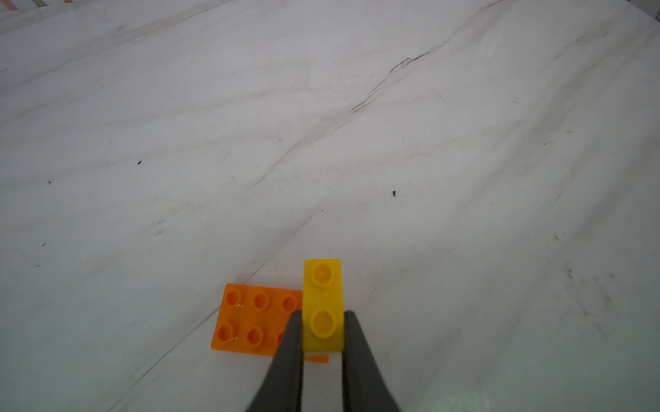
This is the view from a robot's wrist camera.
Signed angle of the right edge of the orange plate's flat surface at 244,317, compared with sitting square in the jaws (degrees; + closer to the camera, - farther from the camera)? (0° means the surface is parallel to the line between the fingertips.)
2

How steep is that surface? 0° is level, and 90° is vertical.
2°

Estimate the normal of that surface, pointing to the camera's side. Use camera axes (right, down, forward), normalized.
x=-0.01, y=-0.41, z=-0.91

